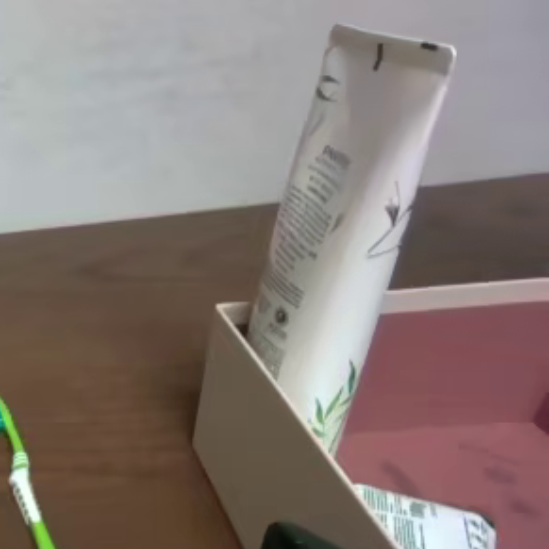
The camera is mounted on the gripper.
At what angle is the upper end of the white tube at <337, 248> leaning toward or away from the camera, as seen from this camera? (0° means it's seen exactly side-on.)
13 degrees toward the camera

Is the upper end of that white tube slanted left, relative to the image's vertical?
No

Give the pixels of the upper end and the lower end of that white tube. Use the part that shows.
<398, 24> and <285, 441>

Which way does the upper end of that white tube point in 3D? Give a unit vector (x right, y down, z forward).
[0.18, -0.95, -0.25]

